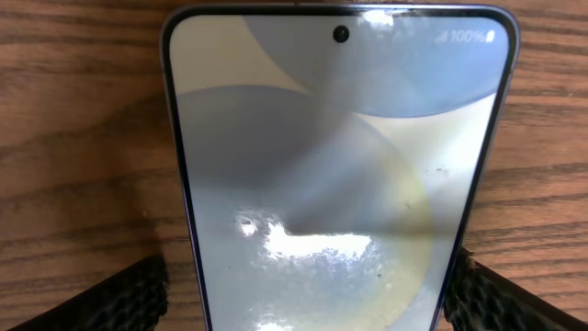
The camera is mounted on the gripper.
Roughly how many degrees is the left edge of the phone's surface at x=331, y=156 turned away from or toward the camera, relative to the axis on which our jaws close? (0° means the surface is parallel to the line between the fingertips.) 1° toward the camera
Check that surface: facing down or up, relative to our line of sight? Down
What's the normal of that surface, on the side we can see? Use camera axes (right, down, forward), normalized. x=0.01, y=0.39, z=-0.92
